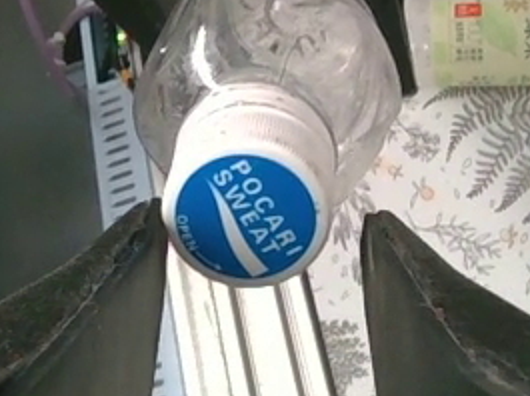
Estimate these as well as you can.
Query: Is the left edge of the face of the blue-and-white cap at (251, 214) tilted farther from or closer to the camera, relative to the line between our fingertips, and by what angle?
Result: farther from the camera by 3°
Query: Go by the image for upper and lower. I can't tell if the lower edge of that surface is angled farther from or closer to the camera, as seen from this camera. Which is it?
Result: farther from the camera
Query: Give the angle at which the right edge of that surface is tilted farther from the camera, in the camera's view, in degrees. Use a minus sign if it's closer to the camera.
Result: -5
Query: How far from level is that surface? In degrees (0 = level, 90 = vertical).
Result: 49°
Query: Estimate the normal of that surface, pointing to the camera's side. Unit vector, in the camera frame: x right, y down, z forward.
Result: x=-0.06, y=0.45, z=-0.89
